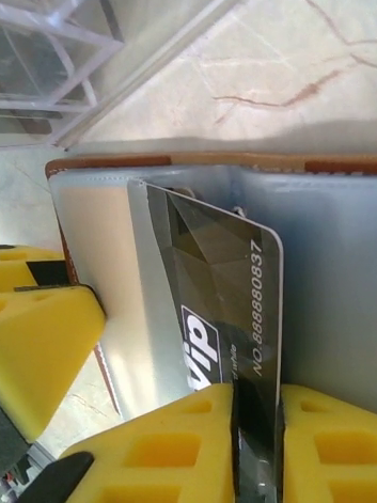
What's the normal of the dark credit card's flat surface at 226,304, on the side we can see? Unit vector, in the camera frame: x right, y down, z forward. (-0.81, 0.29, -0.51)
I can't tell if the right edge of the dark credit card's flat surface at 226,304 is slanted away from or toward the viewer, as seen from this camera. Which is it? toward
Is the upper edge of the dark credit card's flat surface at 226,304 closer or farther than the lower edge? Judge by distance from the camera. closer
